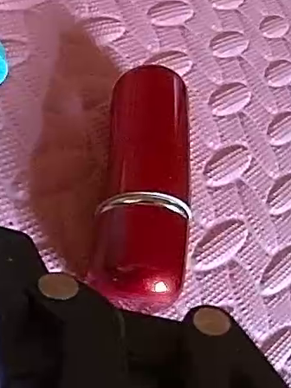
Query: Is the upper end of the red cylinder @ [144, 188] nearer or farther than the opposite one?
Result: farther
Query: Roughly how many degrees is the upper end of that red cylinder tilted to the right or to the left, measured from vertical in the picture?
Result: right by 4 degrees
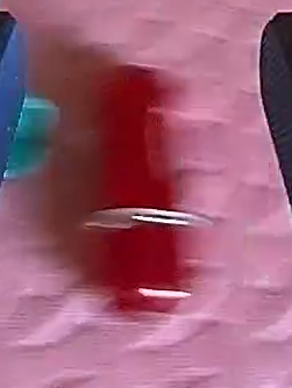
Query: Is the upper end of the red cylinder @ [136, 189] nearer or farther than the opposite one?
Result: farther
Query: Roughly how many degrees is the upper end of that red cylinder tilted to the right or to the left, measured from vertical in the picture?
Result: left by 3 degrees
